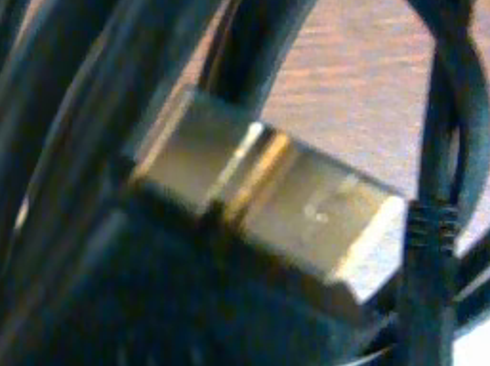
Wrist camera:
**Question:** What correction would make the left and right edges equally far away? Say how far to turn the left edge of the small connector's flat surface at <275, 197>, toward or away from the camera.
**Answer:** turn it away from the camera by 16°

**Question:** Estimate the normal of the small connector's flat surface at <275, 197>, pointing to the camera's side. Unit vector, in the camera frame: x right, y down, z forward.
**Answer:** x=0.24, y=-0.04, z=-0.97

